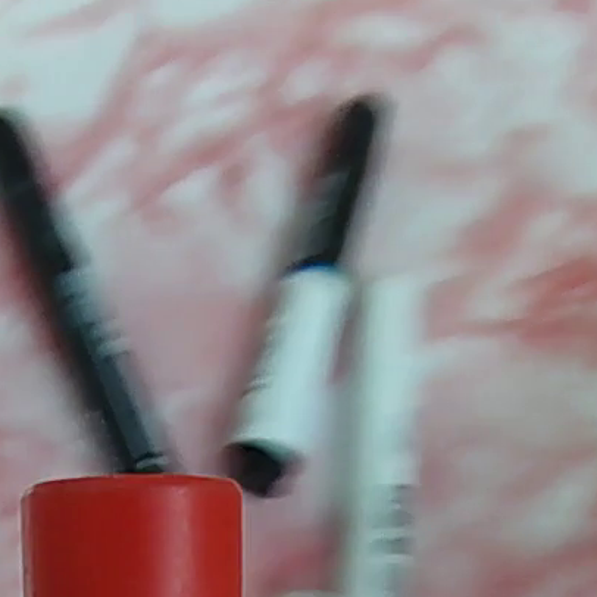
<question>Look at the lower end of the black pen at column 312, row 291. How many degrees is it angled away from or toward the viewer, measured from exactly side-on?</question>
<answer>toward the viewer by 39°</answer>
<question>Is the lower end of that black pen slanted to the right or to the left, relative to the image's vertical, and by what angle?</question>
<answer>to the left by 14°</answer>
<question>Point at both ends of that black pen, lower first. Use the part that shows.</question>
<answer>column 259, row 495 and column 361, row 92</answer>
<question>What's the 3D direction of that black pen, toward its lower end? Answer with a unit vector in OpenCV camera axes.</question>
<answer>[-0.21, 0.77, -0.60]</answer>
